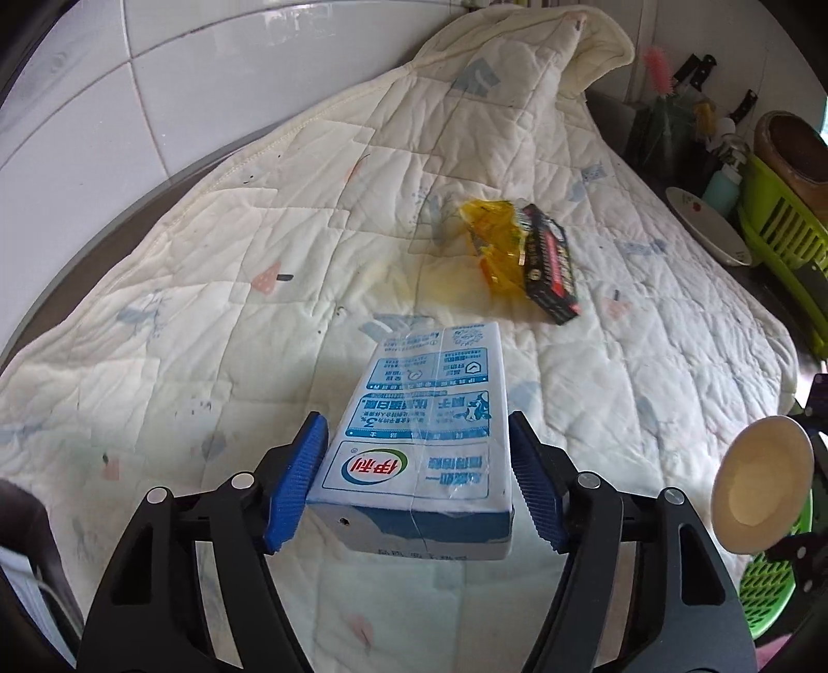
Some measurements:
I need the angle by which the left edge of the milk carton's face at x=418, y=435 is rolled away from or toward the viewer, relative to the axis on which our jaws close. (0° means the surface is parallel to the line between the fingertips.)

away by 10°

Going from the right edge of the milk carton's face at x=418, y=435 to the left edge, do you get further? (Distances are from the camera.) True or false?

true

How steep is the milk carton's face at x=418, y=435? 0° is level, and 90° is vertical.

28°

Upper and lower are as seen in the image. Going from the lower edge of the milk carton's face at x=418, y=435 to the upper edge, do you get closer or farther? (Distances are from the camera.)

farther

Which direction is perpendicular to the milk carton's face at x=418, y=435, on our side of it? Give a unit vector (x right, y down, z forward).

(-0.17, -0.85, -0.49)

